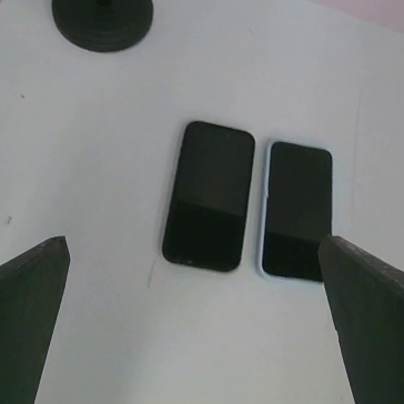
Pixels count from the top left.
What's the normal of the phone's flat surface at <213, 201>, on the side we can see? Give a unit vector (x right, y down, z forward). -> x=0.19, y=-0.29, z=-0.94
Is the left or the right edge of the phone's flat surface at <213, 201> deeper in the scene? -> Right.
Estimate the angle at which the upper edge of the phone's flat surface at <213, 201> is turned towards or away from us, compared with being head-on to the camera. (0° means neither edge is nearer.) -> Away by 17°.
